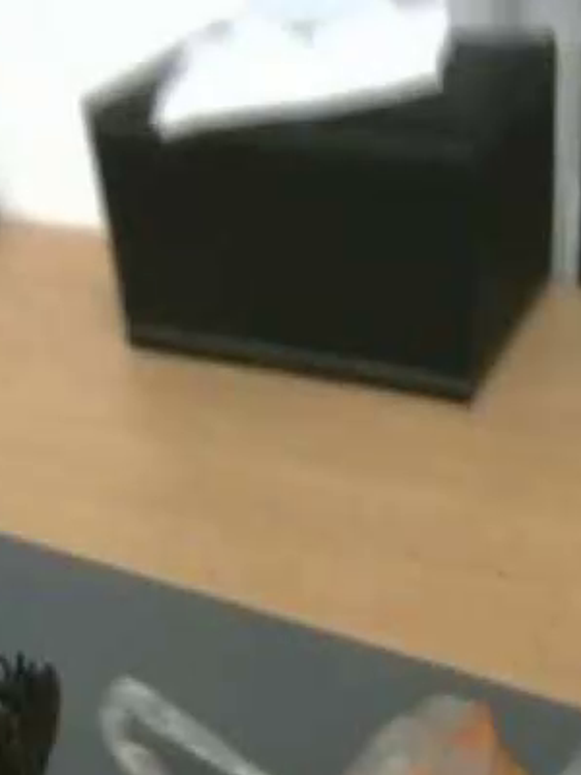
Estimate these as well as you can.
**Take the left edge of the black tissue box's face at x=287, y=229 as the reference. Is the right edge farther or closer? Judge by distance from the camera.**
closer

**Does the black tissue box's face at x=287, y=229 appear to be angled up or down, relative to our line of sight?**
down

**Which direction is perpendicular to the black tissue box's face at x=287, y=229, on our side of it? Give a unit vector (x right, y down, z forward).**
[-0.45, 0.46, -0.77]

